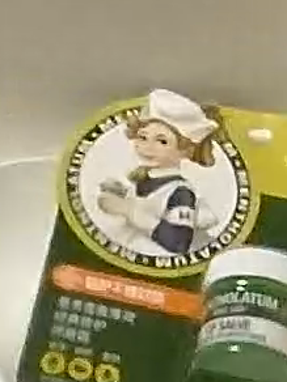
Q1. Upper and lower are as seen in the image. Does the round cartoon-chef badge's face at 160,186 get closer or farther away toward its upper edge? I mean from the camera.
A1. farther away

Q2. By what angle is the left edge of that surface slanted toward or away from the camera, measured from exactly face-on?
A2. 5° toward

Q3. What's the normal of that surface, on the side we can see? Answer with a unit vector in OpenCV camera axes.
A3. (0.06, -0.48, -0.88)

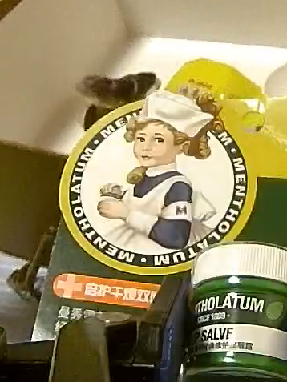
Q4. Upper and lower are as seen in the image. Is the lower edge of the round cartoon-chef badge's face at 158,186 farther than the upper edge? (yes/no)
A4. no

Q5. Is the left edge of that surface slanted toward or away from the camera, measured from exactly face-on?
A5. away

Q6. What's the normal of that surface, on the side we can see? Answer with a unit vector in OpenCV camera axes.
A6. (-0.21, -0.47, -0.86)

